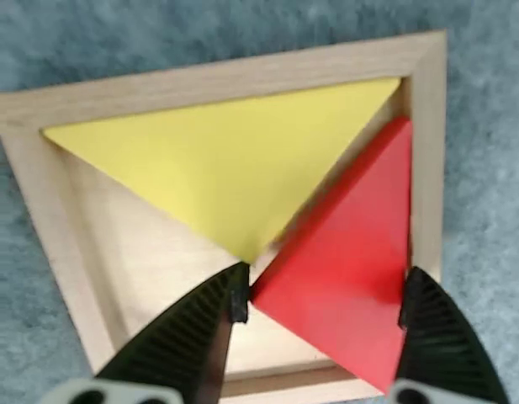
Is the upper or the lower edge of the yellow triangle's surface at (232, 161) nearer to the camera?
Upper
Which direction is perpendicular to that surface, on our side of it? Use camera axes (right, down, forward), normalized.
(0.01, 0.31, -0.95)
